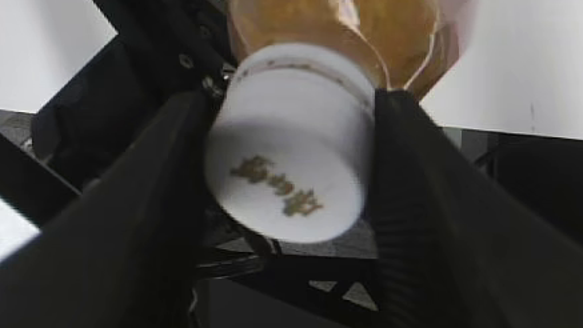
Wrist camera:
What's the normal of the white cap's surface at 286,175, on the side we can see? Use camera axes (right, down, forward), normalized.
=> (-0.22, 0.55, -0.80)
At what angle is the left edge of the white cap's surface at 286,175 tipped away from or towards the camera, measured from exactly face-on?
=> 16° away from the camera
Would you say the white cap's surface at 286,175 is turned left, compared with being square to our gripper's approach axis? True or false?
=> true
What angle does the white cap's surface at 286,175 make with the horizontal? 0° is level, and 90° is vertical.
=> 15°
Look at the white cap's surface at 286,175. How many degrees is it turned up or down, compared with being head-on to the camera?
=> 36° down
